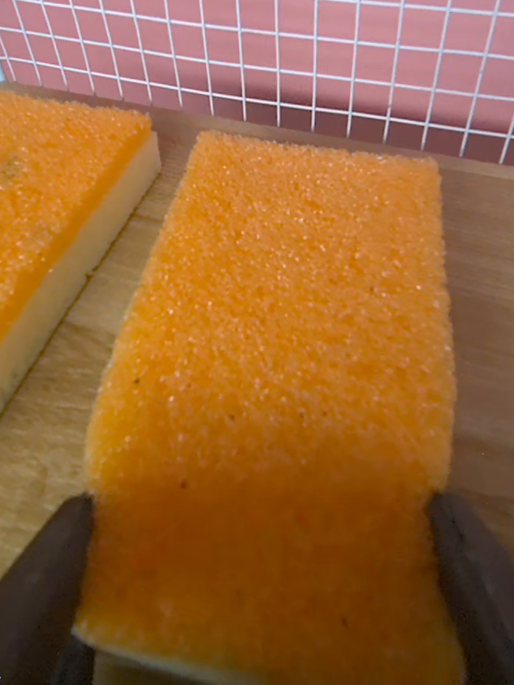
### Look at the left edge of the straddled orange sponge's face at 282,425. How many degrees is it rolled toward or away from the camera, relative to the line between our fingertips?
0°

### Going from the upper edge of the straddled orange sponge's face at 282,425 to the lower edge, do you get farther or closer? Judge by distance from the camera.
Closer

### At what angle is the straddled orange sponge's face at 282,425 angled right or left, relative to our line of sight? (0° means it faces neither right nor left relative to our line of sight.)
Right by 3°

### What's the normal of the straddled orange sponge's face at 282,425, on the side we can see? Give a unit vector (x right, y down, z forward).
(0.01, -0.57, -0.82)

